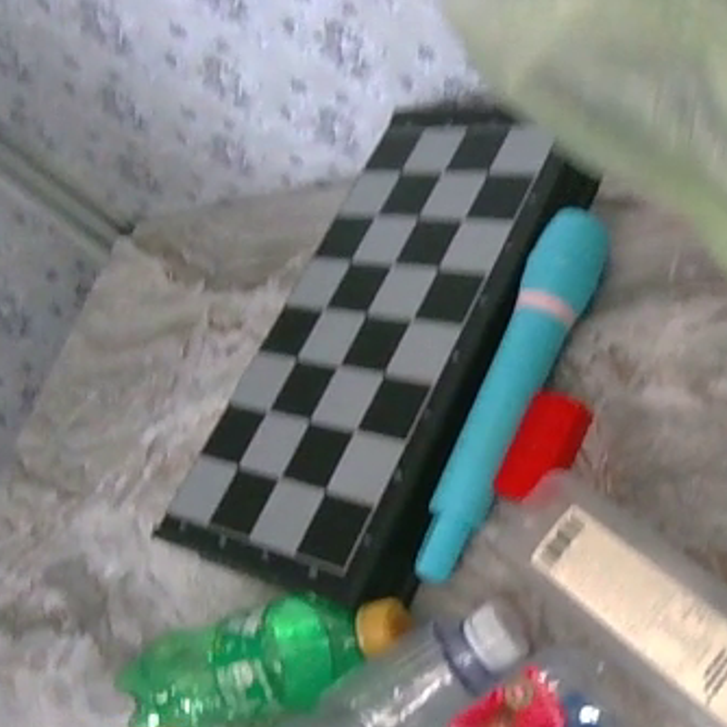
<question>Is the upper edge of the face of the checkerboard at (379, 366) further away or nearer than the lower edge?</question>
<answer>Further away</answer>
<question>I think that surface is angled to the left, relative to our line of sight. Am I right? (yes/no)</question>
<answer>Yes</answer>
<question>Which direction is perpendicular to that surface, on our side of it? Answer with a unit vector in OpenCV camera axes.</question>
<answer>(-0.58, -0.51, -0.64)</answer>
